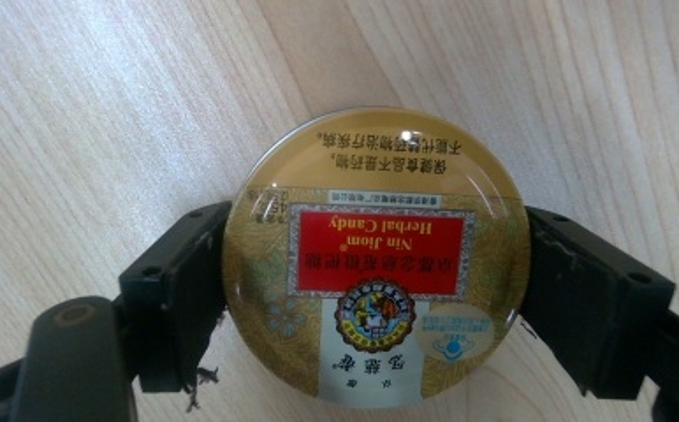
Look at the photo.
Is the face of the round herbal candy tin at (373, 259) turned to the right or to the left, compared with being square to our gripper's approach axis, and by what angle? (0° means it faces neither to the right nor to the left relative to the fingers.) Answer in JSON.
{"direction": "right", "degrees": 1}
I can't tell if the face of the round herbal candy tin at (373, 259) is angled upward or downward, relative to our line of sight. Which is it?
Down
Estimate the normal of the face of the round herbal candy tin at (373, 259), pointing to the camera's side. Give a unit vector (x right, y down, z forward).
x=0.04, y=0.17, z=-0.99
